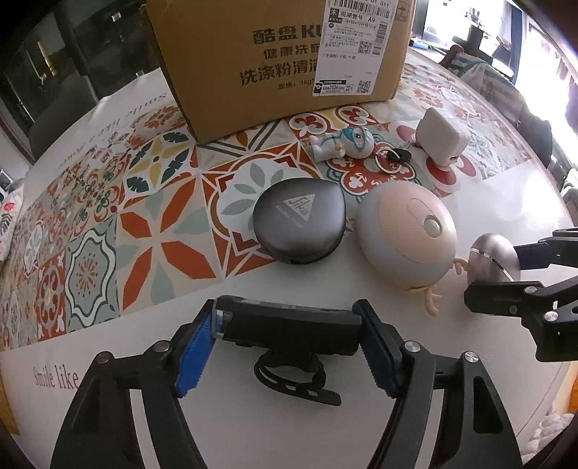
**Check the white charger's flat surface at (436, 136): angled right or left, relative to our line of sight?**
left

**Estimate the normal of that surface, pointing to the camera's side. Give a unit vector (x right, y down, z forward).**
(-0.93, 0.33, -0.16)

